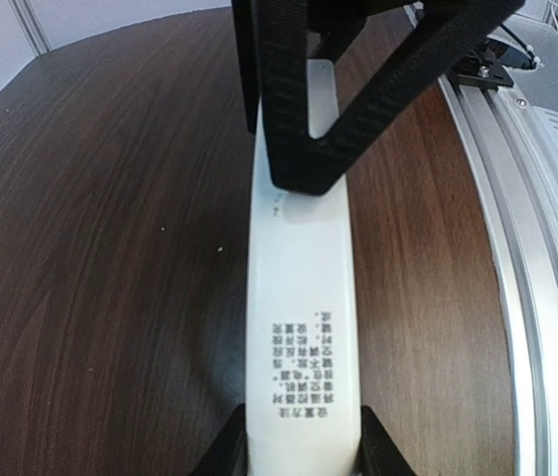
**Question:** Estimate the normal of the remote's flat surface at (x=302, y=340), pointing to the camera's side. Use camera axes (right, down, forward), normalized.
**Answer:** (-0.08, -0.39, -0.92)

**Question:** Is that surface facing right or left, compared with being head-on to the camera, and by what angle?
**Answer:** Left by 1°

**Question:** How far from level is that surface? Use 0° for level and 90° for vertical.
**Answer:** 10°

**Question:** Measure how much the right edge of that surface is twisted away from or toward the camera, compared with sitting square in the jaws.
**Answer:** Toward the camera by 1°

